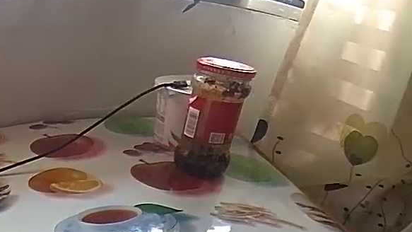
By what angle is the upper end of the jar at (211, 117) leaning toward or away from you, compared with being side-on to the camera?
15° toward

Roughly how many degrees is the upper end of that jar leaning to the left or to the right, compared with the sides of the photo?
13° right

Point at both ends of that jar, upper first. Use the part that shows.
(225, 59) and (198, 177)

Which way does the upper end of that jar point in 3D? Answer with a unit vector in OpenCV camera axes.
x=0.17, y=-0.95, z=-0.26

